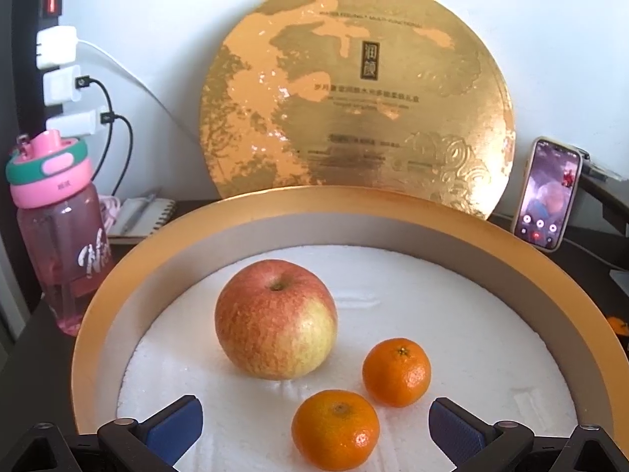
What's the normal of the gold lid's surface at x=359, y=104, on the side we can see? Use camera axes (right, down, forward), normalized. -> x=0.02, y=0.13, z=-0.99
